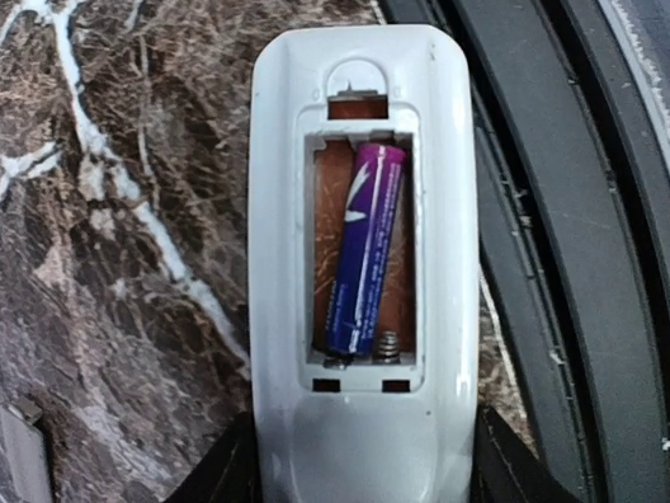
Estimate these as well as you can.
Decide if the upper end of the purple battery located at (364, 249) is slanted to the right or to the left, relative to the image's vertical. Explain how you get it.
Ends: upper (381, 144); lower (345, 354)
Result: right
